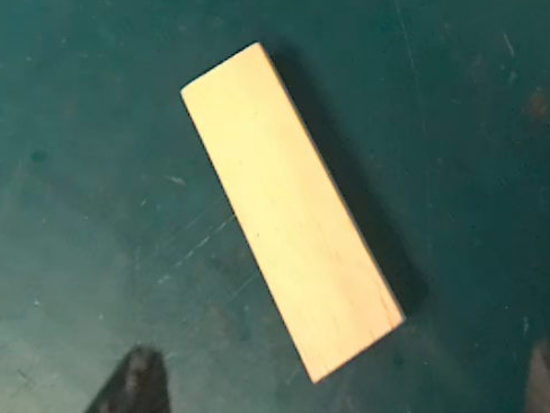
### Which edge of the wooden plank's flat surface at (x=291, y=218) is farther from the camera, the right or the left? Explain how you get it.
Normal (right, down, forward): (-0.19, -0.13, -0.97)
Result: the left edge

